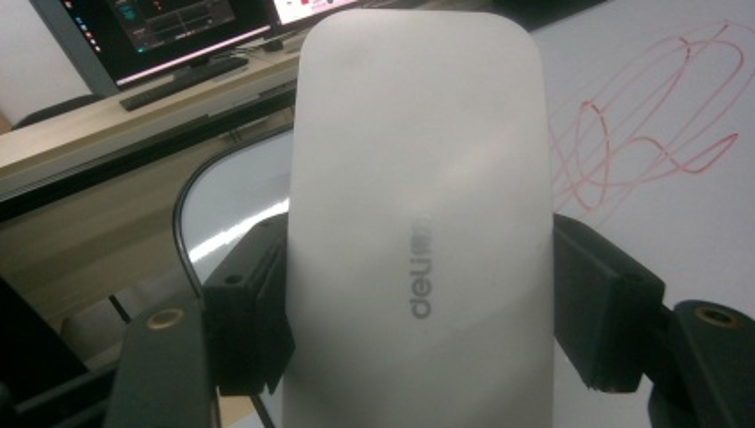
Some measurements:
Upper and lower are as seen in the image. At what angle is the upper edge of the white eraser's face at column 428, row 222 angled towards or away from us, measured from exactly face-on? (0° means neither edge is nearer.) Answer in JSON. {"direction": "away", "degrees": 6}
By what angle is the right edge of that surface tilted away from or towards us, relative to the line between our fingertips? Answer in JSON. {"direction": "none", "degrees": 0}
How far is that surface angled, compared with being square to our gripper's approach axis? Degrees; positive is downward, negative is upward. -24
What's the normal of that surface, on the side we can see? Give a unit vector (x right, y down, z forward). (0.01, -0.12, -0.99)
